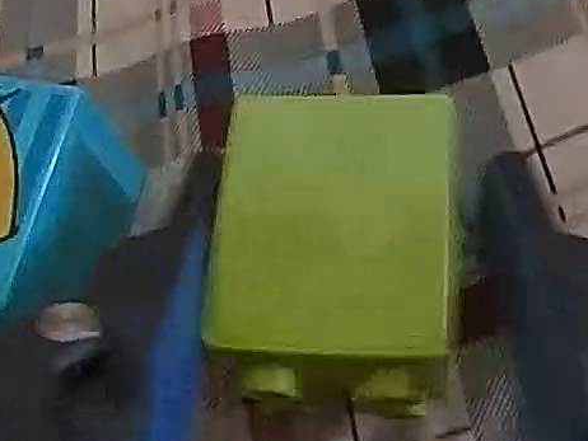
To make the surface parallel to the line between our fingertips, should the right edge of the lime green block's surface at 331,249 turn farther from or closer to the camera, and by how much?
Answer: Turn it farther from the camera by 8 degrees
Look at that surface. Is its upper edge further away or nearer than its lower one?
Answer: Further away
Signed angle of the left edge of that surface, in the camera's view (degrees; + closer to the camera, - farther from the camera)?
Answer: -9
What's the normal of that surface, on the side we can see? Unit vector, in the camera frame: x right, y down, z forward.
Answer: [-0.20, -0.34, -0.92]
